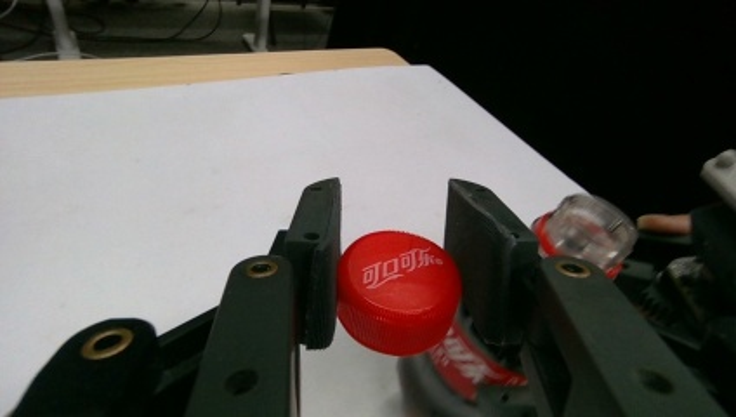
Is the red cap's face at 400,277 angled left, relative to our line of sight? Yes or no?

no

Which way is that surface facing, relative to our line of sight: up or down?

up

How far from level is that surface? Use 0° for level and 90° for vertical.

12°

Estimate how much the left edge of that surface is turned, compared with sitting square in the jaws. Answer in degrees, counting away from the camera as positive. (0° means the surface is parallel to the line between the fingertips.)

-4

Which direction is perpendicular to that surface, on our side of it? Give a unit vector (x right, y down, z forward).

x=0.08, y=-0.70, z=-0.71

